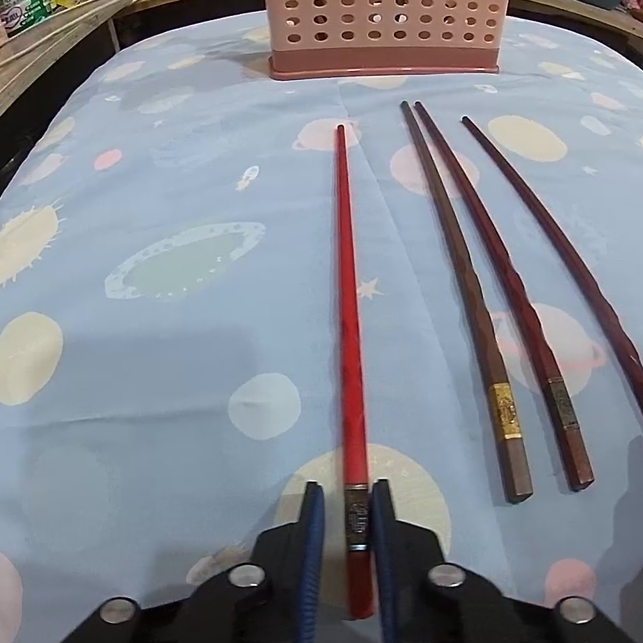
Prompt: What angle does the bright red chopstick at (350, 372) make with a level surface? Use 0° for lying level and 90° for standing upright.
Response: 0 degrees

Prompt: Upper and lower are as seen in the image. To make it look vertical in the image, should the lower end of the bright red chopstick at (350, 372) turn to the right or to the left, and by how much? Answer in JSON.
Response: {"turn": "left", "degrees": 3}

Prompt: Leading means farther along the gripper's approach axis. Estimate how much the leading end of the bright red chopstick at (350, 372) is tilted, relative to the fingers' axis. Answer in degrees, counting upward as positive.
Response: 48

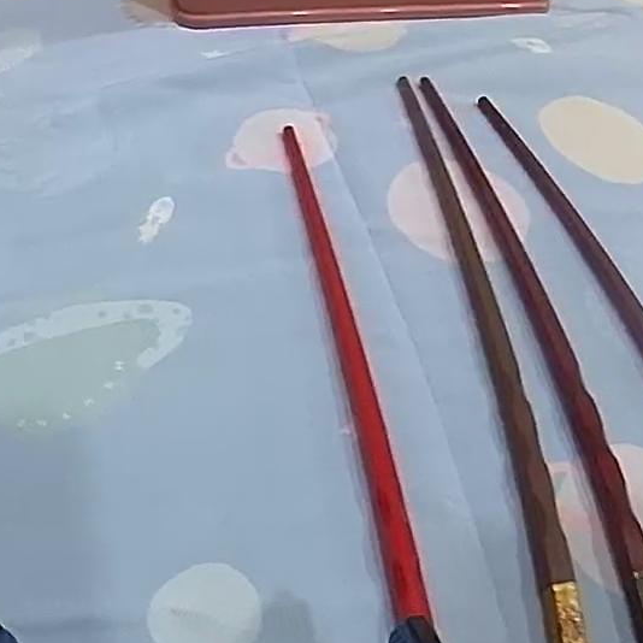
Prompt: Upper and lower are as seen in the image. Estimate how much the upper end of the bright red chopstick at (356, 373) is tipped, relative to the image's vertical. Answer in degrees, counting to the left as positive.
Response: 14

